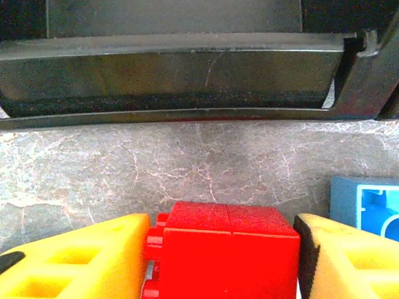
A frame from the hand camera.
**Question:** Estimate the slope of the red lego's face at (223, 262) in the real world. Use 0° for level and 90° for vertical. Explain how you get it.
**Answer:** Normal (right, down, forward): x=-0.04, y=0.06, z=-1.00
Up: x=-0.02, y=0.09, z=-1.00
Result: 2°

